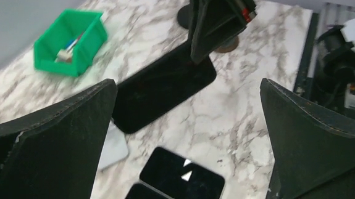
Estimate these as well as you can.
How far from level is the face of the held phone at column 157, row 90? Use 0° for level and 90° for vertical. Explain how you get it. Normal (right, down, forward): [0.30, 0.45, -0.84]
Up: [-0.13, -0.52, -0.84]
Result: 64 degrees.
